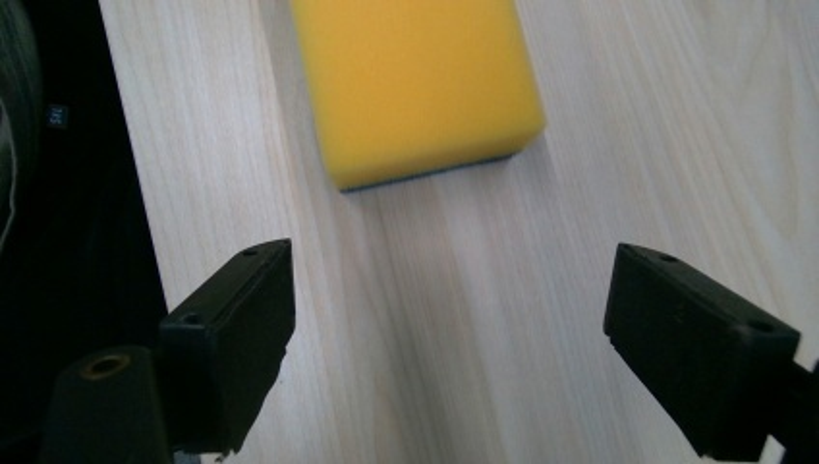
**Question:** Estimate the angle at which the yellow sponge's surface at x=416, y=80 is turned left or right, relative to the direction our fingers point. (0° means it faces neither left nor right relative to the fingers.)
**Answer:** left by 1 deg

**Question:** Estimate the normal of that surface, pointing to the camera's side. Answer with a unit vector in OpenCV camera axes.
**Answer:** x=0.00, y=-0.04, z=-1.00

